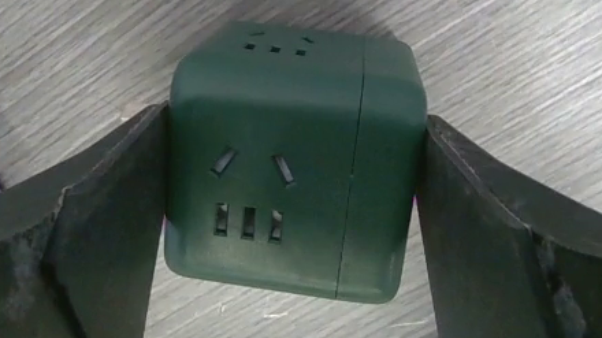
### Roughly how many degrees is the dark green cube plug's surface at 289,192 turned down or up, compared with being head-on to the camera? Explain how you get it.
Normal (right, down, forward): (-0.09, 0.33, -0.94)
Result: 22° down

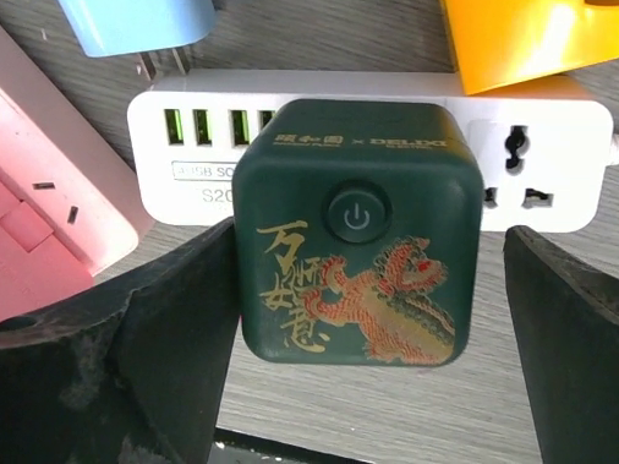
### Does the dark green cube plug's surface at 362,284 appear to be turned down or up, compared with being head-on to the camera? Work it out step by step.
Normal (right, down, forward): (-0.12, 0.40, -0.91)
Result: down

